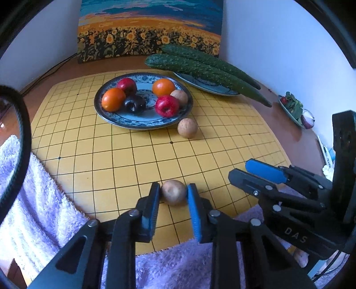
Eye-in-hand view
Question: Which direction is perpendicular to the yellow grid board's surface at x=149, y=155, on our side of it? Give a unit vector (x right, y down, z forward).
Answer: x=0.22, y=-0.58, z=-0.78

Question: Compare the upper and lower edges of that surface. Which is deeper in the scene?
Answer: Upper

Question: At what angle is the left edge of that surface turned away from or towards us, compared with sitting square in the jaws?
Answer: Towards by 10°

